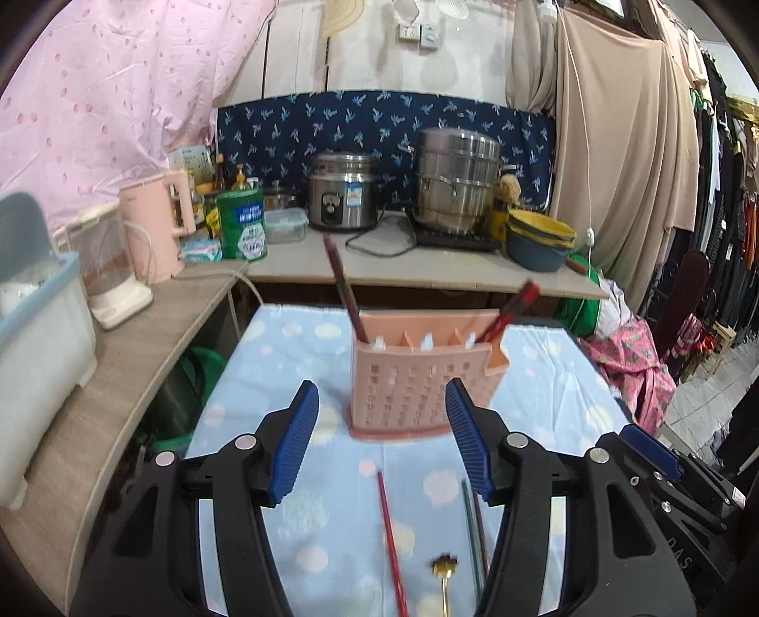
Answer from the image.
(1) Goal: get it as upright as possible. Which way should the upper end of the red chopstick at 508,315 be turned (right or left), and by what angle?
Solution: Turn it 24 deg left.
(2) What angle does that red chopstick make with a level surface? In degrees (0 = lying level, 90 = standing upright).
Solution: 63 deg.
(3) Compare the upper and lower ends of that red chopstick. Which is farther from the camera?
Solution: The lower end.
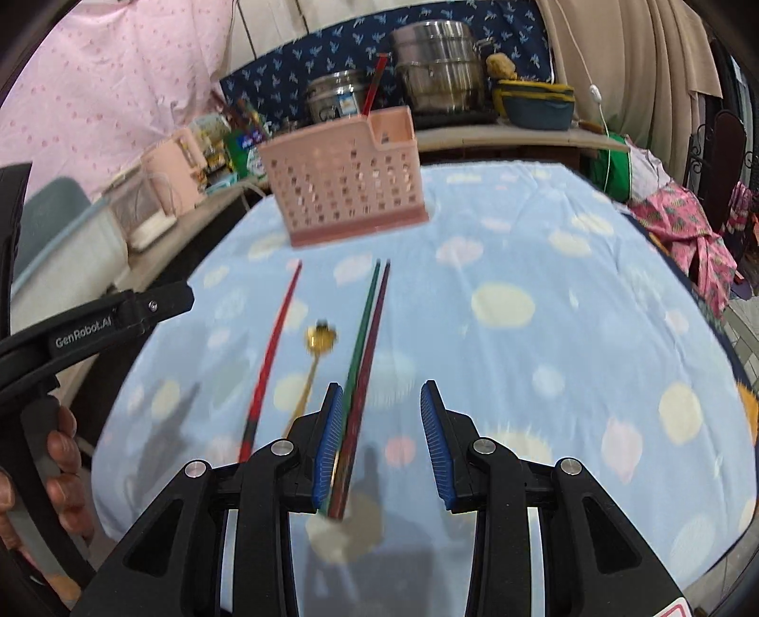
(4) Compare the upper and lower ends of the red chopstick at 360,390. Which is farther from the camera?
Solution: The upper end.
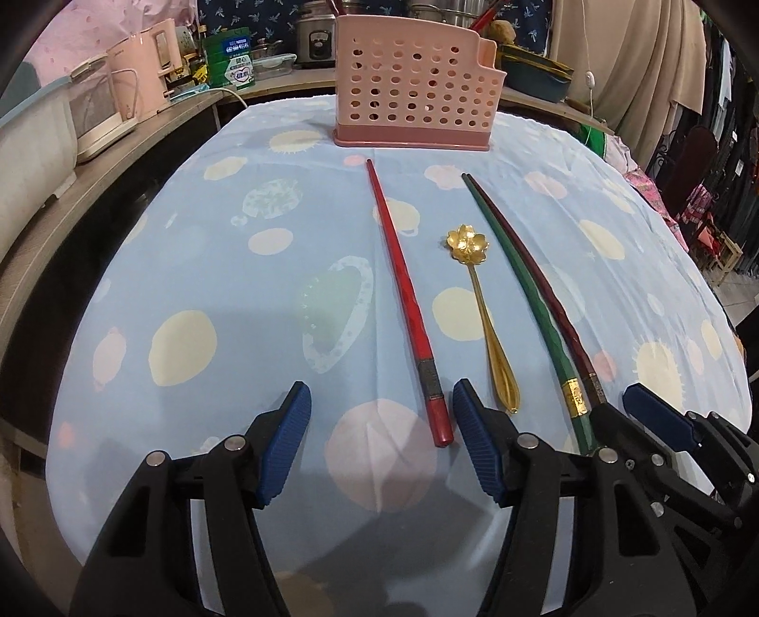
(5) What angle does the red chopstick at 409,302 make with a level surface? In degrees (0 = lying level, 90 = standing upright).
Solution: 1 deg.
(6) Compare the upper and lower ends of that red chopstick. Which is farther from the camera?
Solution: The upper end.
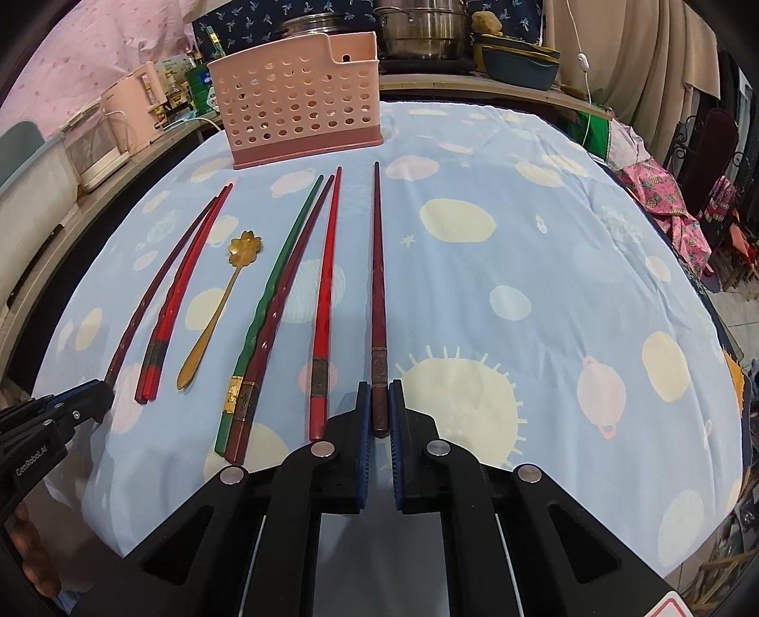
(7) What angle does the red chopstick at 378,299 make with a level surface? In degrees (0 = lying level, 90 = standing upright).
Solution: 1 deg.
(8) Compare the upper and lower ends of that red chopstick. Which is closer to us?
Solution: The lower end.
